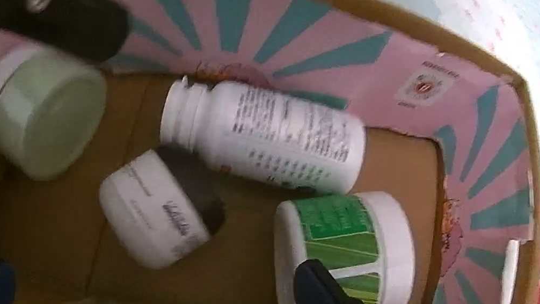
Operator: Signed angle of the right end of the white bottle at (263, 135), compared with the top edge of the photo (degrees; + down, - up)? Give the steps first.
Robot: Ends: right (363, 159); left (162, 114)
Result: 12
